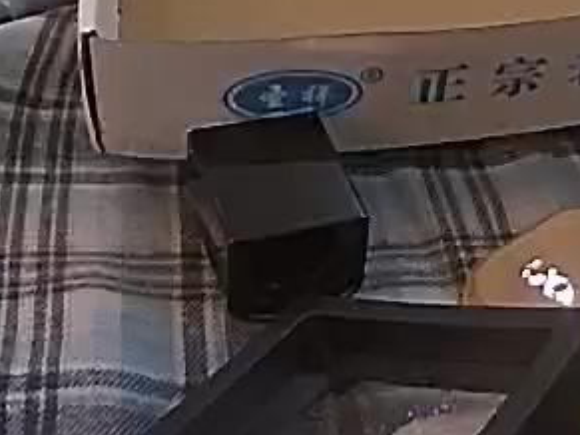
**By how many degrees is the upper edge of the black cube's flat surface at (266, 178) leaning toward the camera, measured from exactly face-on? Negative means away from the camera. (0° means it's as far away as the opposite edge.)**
-46

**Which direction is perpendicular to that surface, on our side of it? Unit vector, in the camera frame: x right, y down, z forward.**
[-0.03, -0.70, -0.71]

